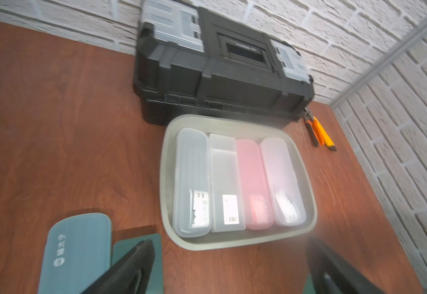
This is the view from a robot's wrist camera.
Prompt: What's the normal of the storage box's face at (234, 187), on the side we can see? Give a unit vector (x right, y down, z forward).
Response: x=0.35, y=-0.48, z=-0.80

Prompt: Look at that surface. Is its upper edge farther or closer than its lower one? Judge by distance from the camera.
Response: farther

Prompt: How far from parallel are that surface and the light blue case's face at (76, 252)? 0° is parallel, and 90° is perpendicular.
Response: 1 degree

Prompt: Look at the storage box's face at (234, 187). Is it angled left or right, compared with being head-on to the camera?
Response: right

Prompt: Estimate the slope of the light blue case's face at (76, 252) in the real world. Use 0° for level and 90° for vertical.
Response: 4 degrees

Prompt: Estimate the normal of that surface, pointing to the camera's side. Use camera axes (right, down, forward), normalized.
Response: x=0.36, y=-0.49, z=-0.80

